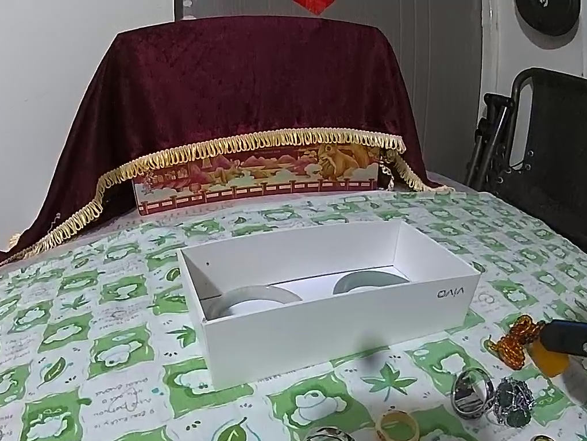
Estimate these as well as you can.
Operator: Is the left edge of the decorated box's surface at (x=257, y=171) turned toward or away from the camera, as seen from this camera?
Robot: Toward the camera
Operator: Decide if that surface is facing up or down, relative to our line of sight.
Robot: Down
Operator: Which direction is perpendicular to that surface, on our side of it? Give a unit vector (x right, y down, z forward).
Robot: [0.27, 0.34, -0.90]
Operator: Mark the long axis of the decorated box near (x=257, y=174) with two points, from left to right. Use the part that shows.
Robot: (x=135, y=198) and (x=381, y=167)
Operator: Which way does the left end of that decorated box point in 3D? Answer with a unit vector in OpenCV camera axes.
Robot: [-0.96, 0.12, -0.24]
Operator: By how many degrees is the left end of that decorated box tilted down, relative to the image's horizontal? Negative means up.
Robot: 7
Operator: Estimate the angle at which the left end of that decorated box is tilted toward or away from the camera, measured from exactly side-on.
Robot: Toward the camera by 11°
